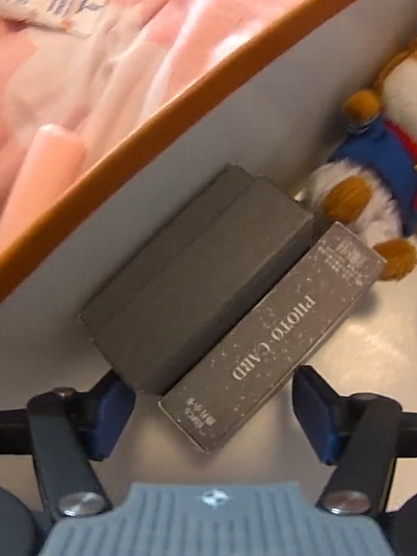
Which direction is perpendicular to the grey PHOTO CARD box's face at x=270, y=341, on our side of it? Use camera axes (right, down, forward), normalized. (0.03, -0.17, -0.98)
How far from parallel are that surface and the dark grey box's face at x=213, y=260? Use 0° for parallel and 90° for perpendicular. 10 degrees.
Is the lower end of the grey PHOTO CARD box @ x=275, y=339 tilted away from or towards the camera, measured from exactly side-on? Towards.
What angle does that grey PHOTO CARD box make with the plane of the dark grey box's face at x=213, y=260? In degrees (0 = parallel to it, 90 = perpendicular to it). 1 degree.
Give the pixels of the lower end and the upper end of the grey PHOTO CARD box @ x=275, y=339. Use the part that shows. x=185, y=435 and x=361, y=240
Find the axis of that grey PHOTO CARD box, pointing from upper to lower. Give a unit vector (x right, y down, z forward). (-0.68, 0.71, -0.15)
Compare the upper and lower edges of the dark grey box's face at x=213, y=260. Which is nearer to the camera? Lower.
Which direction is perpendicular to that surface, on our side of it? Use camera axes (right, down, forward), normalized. (-0.09, -0.30, -0.95)
